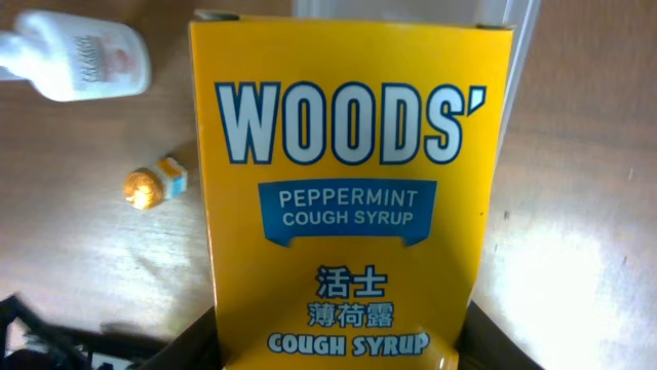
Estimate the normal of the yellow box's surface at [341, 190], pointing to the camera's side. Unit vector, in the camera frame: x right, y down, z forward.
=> x=0.02, y=0.21, z=-0.98
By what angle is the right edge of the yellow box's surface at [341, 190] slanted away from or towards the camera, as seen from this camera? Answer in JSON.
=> {"direction": "away", "degrees": 3}
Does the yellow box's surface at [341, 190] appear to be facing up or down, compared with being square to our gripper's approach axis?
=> up
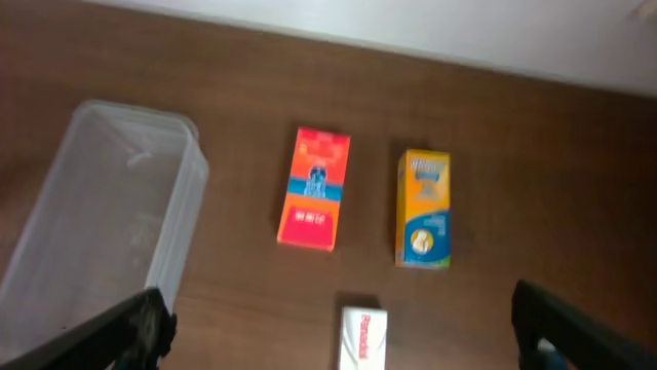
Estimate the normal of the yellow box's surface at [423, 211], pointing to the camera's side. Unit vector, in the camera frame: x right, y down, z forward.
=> x=0.04, y=-0.26, z=-0.96
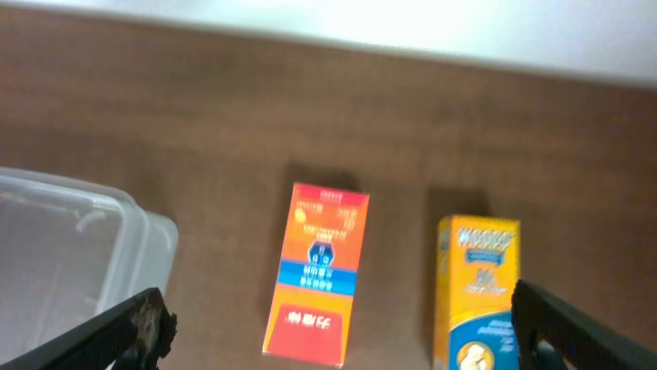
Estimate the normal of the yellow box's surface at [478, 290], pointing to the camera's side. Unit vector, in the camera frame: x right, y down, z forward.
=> x=-0.05, y=-0.21, z=-0.98
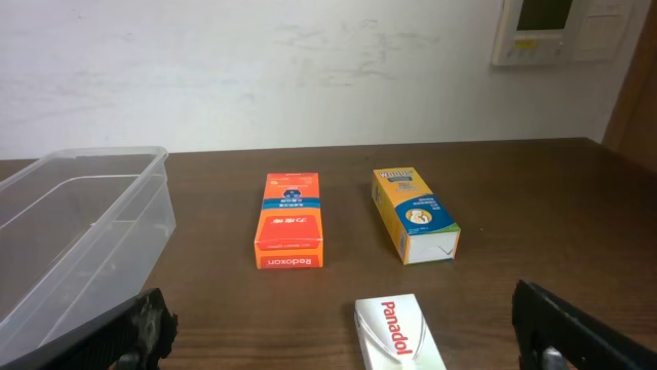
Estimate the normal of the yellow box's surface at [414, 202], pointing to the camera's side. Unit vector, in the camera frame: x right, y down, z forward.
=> x=-0.02, y=-0.86, z=-0.51
